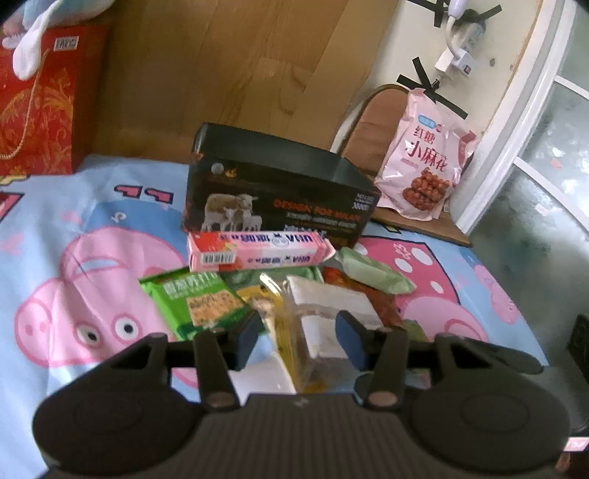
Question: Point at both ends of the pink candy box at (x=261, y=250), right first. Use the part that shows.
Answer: (x=335, y=248) and (x=188, y=253)

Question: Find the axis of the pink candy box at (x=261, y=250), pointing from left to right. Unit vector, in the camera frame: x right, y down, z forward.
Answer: x=0.89, y=-0.01, z=0.45

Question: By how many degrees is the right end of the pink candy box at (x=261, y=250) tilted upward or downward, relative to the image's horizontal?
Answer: upward by 2 degrees

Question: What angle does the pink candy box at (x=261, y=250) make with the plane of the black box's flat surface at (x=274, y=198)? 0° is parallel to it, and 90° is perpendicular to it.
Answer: 8 degrees

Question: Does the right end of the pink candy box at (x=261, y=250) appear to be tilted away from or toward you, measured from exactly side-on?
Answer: away from me

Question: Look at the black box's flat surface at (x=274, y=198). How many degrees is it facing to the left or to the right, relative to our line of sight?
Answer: to the right by 12 degrees

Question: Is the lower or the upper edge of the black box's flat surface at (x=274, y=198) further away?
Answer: the lower edge

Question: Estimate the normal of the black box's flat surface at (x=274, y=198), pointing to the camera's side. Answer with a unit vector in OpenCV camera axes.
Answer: x=0.24, y=0.58, z=-0.77

